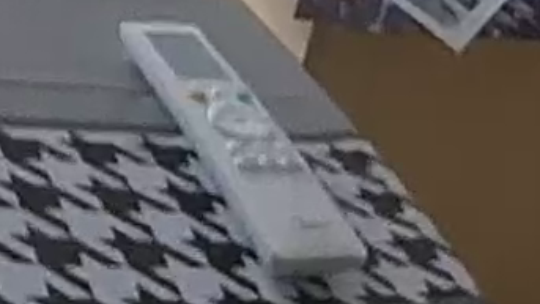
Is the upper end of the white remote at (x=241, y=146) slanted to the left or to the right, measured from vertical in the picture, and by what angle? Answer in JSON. {"direction": "left", "degrees": 35}
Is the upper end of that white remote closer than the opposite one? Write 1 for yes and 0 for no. 0
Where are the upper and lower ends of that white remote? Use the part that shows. (x=138, y=9) and (x=335, y=288)
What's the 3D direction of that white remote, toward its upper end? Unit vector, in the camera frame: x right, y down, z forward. x=-0.46, y=-0.55, z=0.70
